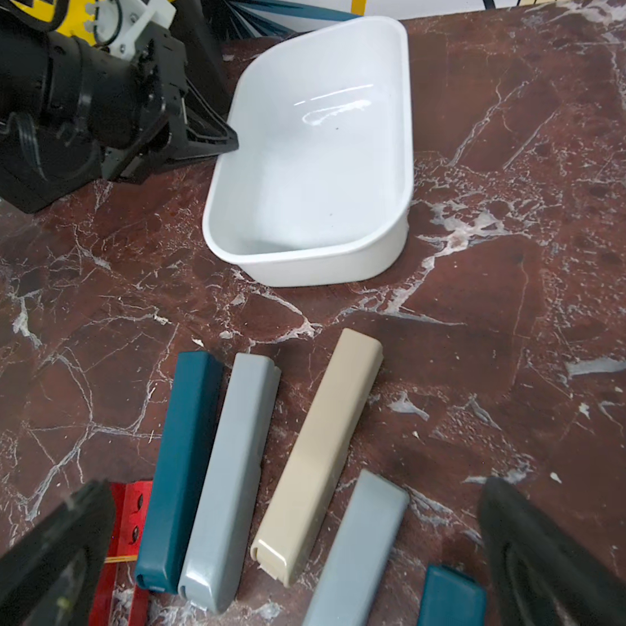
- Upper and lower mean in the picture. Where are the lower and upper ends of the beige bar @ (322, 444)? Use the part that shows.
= (269, 574) and (367, 335)
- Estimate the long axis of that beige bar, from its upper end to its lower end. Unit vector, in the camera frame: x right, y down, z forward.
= [-0.43, 0.88, -0.20]
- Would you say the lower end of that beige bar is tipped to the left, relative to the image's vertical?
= Yes.
